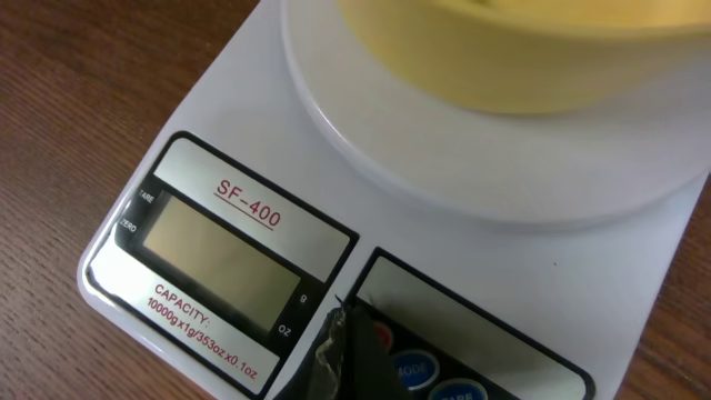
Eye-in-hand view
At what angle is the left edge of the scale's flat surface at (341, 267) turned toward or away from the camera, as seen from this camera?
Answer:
away by 7°
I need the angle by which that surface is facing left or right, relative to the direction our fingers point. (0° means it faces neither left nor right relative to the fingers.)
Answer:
left by 6°
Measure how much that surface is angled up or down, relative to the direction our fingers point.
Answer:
up by 34°
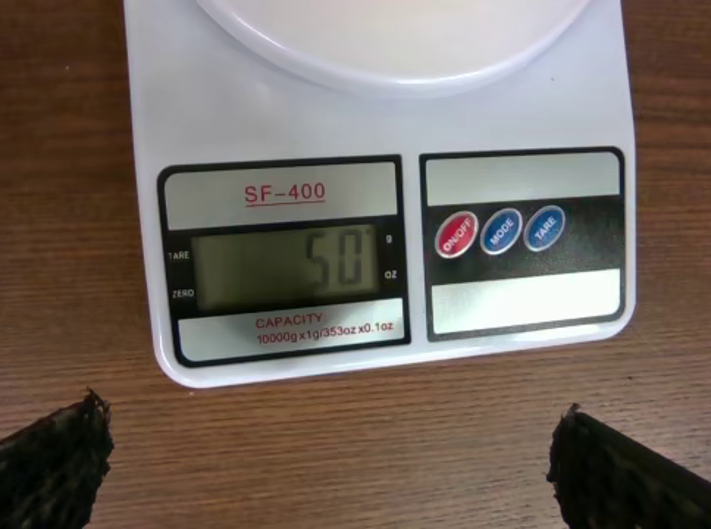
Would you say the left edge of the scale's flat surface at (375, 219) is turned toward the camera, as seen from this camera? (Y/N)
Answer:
Y
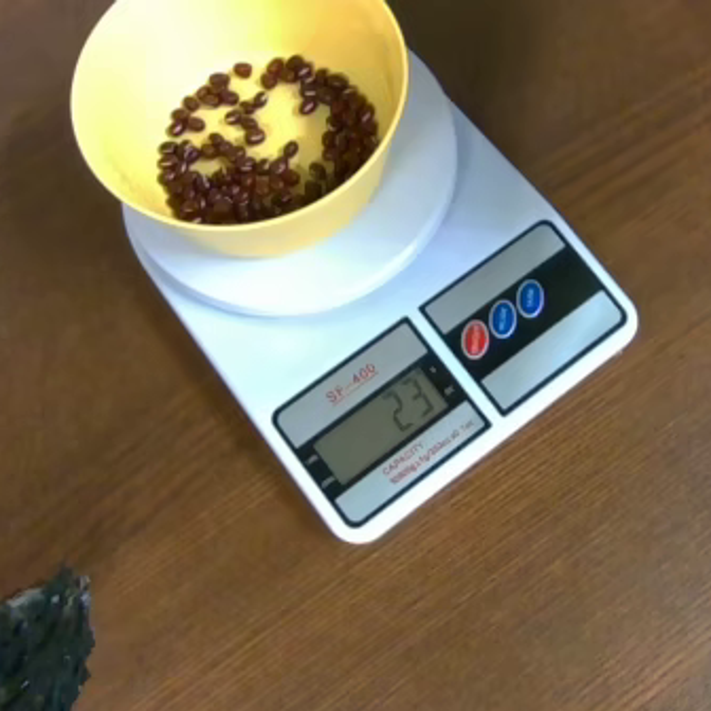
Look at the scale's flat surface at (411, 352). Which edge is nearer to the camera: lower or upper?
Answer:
lower
